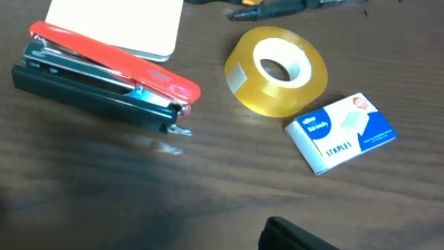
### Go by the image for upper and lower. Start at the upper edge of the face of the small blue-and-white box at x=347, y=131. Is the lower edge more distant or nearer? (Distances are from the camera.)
Nearer

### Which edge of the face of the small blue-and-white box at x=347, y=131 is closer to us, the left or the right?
Left

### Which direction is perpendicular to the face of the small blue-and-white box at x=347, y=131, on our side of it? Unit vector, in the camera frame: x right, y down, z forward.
(0.37, -0.42, -0.83)

